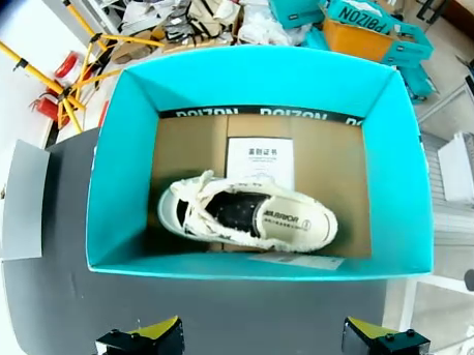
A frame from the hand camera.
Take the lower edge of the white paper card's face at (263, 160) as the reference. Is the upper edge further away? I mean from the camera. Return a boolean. True
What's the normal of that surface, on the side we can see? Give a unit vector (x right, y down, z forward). (-0.13, -0.28, -0.95)
